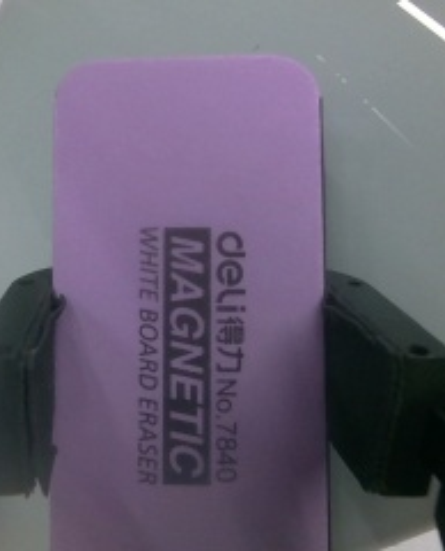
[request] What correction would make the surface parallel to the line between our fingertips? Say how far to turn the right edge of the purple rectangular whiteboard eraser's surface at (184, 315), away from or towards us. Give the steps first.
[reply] Normal (right, down, forward): x=0.04, y=-0.05, z=-1.00
Line between the fingertips: x=0.99, y=0.01, z=0.17
Result: turn it away from us by 7 deg
